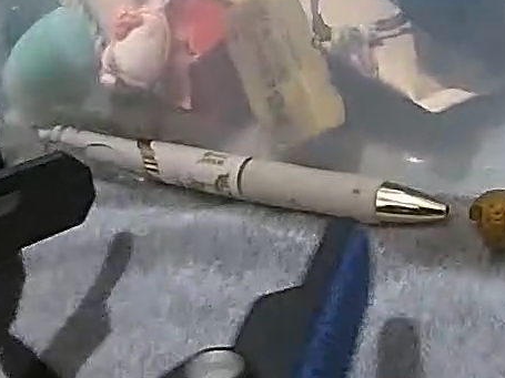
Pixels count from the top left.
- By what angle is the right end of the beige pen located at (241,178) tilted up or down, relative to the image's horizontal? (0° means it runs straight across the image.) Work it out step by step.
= Ends: right (447,213); left (40,133)
Result: 11° down
